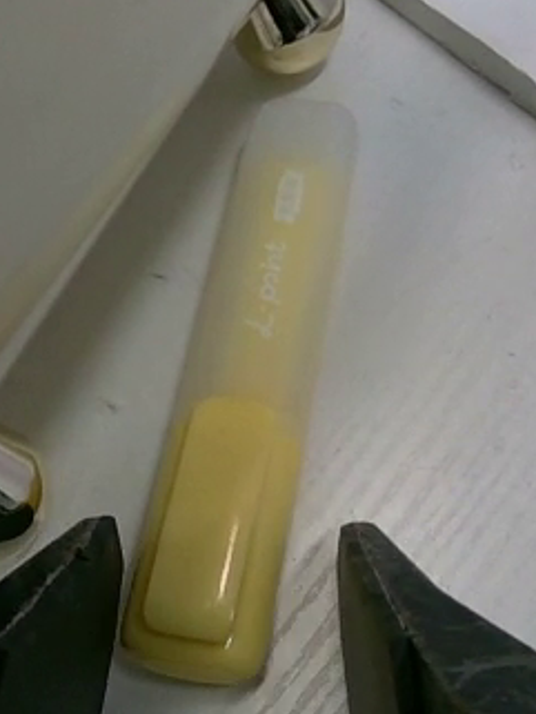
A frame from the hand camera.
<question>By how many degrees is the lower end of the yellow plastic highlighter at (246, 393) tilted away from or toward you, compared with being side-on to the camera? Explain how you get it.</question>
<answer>Ends: lower (180, 677); upper (314, 100)
Axis, upper to lower (right, down, forward): x=-0.19, y=0.84, z=-0.50
Result: Toward by 31 degrees</answer>
